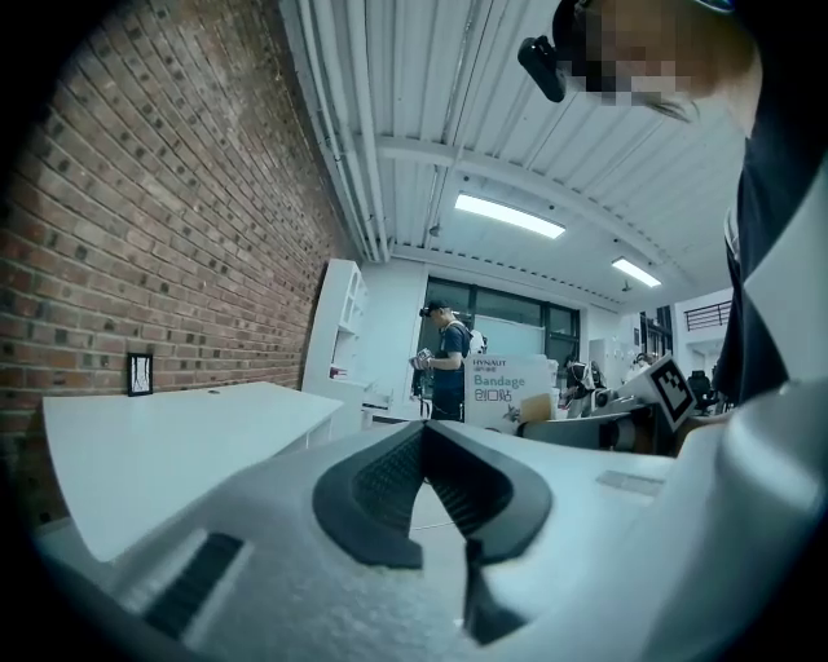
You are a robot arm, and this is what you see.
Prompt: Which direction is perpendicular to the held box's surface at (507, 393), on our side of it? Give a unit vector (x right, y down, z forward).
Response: x=-0.19, y=-0.40, z=-0.90

